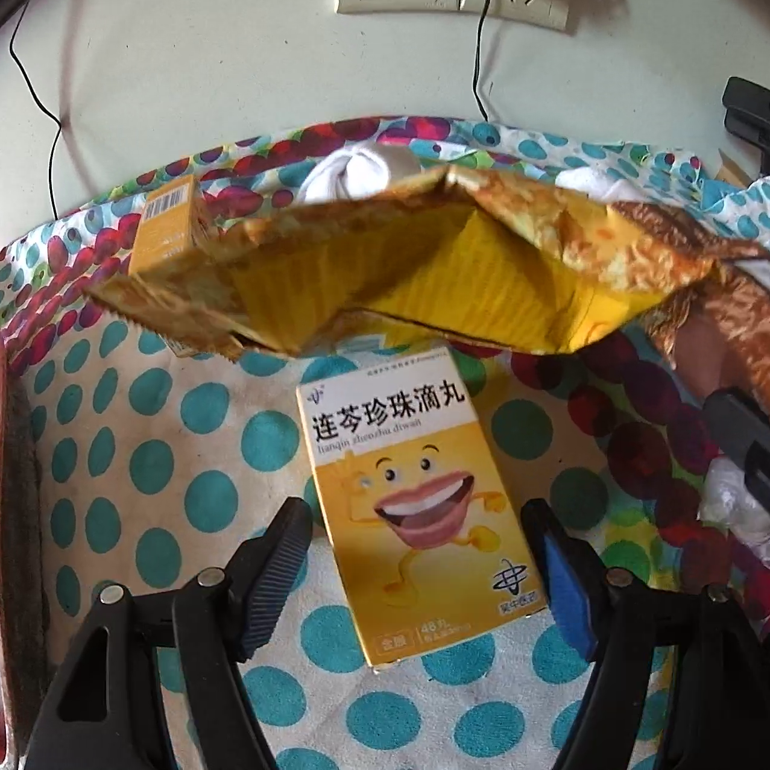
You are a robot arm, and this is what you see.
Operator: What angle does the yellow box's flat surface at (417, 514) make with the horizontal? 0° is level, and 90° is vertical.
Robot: 2 degrees.
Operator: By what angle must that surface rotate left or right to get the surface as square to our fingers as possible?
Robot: 0 degrees.
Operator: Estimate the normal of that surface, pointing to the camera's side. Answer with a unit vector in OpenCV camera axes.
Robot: (-0.06, -0.45, -0.89)
